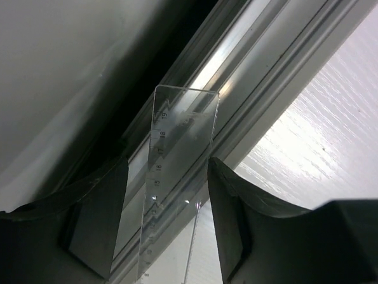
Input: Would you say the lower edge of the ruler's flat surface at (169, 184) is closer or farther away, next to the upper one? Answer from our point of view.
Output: Farther away.
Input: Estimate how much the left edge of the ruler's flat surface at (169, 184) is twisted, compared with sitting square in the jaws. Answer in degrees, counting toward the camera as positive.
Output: 0
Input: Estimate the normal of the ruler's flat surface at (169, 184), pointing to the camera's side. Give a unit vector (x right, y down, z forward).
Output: x=0.05, y=0.31, z=-0.95
